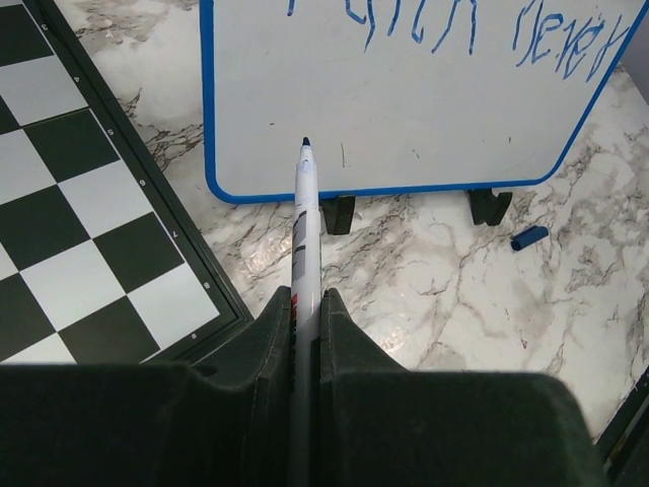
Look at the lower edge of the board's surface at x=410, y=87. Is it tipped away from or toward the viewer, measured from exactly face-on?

Away from the viewer

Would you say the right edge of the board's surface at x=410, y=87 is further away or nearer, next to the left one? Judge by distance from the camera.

Further away

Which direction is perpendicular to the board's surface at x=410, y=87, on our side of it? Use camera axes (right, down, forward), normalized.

(0.34, 0.60, -0.72)

